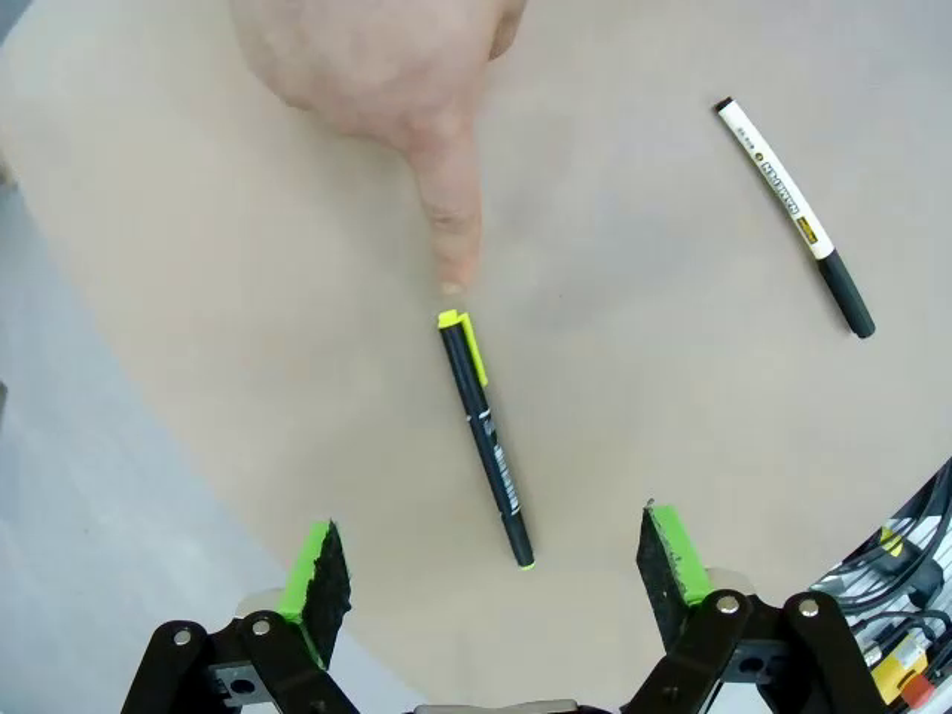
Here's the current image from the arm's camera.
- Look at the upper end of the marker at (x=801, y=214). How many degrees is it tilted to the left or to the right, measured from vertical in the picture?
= left by 31 degrees
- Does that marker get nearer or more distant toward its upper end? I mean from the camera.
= nearer
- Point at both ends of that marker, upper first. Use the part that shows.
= (x=723, y=99) and (x=867, y=337)
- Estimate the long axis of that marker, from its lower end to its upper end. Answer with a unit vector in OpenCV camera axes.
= x=-0.62, y=-0.78, z=-0.09
